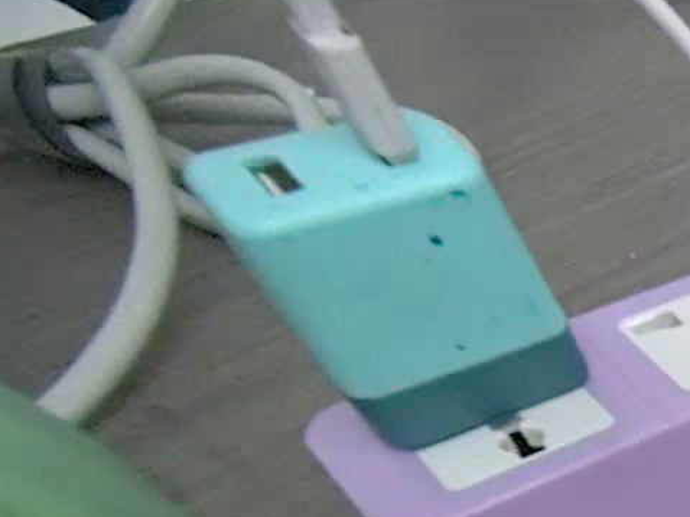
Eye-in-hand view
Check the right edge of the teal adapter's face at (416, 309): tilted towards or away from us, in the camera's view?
Away
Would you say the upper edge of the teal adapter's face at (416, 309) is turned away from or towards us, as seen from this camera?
Towards
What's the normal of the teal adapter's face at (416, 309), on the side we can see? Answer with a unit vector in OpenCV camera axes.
x=0.24, y=0.36, z=-0.90
